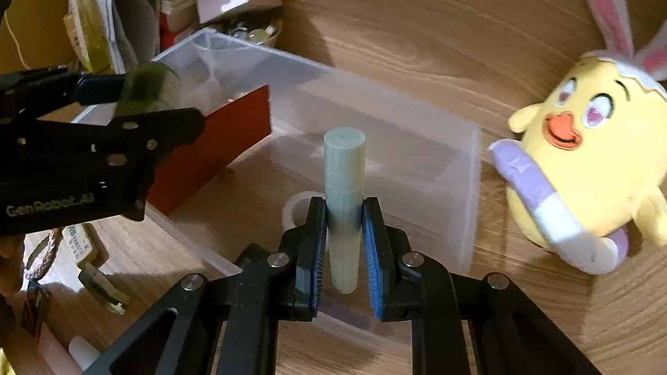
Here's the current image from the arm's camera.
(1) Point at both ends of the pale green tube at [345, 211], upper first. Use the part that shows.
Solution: [344, 127] and [345, 294]
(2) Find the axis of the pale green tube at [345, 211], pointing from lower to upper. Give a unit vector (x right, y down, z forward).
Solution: x=-0.02, y=-0.83, z=-0.56
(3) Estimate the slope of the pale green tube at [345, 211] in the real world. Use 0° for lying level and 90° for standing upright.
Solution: 67 degrees.
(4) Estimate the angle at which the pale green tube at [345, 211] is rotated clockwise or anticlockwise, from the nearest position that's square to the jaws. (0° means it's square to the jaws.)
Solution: 1 degree anticlockwise.
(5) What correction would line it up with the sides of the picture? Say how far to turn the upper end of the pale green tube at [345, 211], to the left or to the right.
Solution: 0 degrees.
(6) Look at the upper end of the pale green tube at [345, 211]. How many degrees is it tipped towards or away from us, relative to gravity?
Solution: 19 degrees away from us.
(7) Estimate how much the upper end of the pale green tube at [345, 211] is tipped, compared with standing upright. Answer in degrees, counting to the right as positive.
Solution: -15
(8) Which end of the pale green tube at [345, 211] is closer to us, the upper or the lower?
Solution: The upper end.
